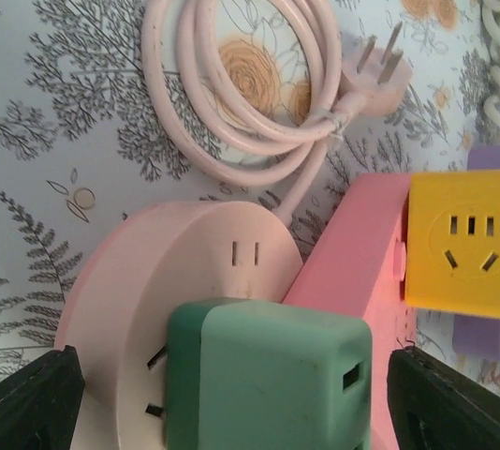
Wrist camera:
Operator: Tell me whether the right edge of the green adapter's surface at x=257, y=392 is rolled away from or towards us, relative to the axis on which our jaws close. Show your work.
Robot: Normal (right, down, forward): x=-0.46, y=-0.04, z=-0.89
Line between the fingertips: x=1.00, y=-0.01, z=0.04
Result: towards us
